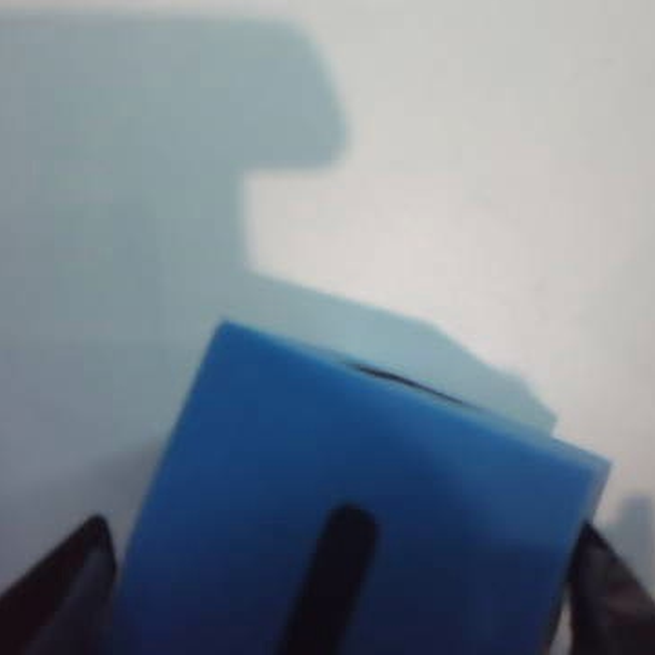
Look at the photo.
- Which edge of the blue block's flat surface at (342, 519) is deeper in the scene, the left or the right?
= Left
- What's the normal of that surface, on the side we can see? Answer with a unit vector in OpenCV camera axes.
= (-0.25, -0.11, -0.96)
